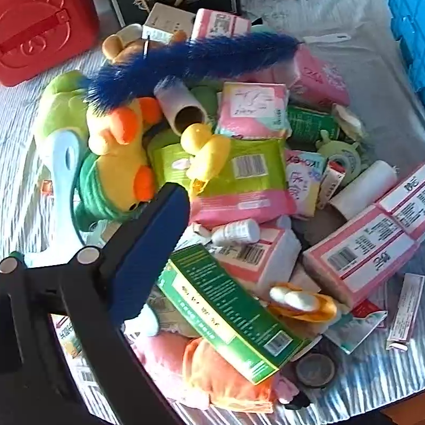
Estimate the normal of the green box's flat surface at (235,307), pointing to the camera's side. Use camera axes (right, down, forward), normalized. (0.37, -0.68, -0.63)
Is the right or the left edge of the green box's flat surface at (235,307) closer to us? the left edge
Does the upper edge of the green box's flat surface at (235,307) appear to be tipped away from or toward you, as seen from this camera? away from me
